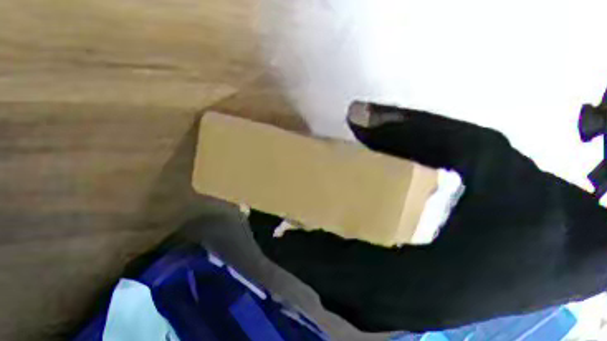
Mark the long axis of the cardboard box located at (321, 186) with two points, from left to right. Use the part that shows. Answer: (195, 150) and (450, 222)
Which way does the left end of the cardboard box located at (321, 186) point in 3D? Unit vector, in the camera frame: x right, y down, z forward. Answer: [-0.86, -0.24, 0.44]
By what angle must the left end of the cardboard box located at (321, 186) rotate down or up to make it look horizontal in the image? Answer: Turn it 16 deg down.
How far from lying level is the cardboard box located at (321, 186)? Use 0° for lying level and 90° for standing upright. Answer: 62 deg.
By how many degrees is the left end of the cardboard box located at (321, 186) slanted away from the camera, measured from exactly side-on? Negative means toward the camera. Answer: 25
